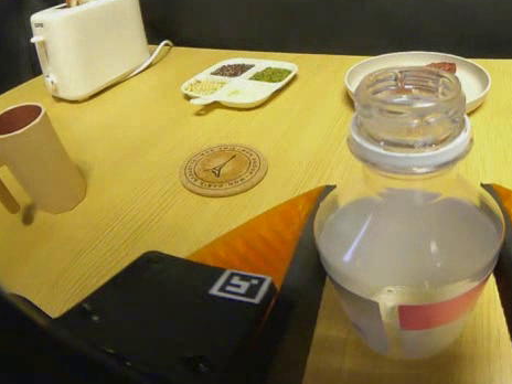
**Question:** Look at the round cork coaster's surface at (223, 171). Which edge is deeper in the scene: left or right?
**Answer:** The left edge

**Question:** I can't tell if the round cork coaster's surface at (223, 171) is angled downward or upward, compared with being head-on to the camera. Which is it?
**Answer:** Upward

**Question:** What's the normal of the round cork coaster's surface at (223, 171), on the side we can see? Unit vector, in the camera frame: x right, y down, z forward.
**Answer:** x=-0.21, y=-0.72, z=-0.66

